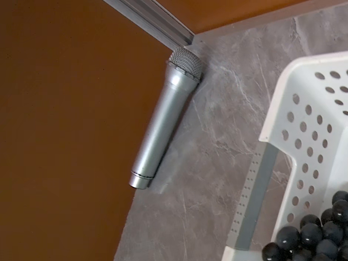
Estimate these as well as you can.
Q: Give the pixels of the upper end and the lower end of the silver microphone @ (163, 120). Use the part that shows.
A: (190, 51) and (138, 188)
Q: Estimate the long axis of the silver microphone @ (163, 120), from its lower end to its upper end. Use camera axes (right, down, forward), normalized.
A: [0.38, -0.90, -0.20]
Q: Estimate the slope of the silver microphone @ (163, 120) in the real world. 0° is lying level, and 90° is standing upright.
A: 5°
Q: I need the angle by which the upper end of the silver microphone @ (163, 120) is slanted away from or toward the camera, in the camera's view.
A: toward the camera by 11°
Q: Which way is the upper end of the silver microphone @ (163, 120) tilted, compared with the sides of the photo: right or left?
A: right
